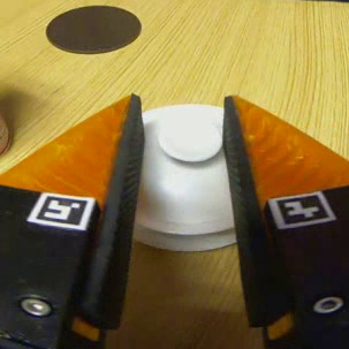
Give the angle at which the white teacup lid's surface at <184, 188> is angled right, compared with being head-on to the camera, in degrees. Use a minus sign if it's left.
-1
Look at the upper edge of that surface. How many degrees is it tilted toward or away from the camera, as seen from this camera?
8° away from the camera.
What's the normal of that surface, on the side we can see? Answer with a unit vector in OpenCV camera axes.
x=-0.05, y=-0.18, z=-0.98
